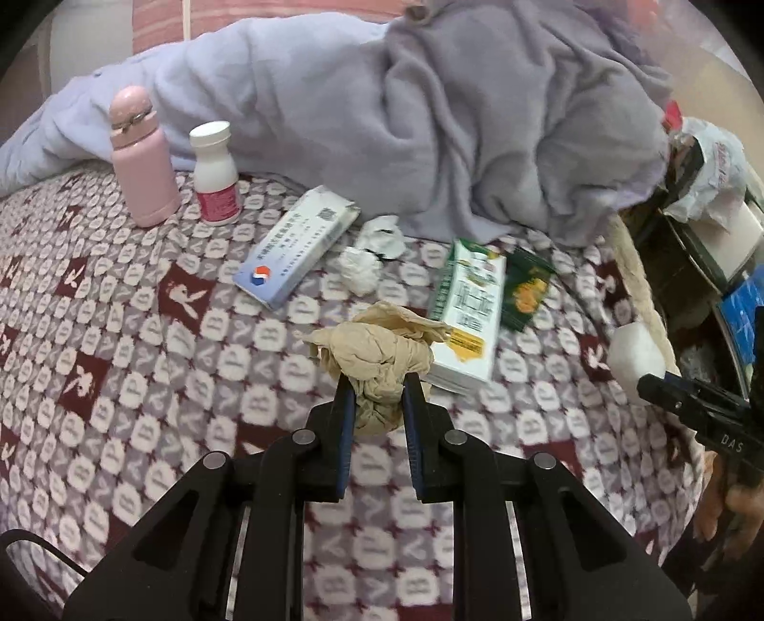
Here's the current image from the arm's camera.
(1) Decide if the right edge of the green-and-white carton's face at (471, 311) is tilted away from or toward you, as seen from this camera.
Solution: away
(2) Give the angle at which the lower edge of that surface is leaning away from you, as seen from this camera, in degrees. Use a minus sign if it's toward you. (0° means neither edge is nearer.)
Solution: -33
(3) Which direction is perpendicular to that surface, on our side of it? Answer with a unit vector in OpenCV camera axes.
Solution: (0.21, -0.48, -0.85)
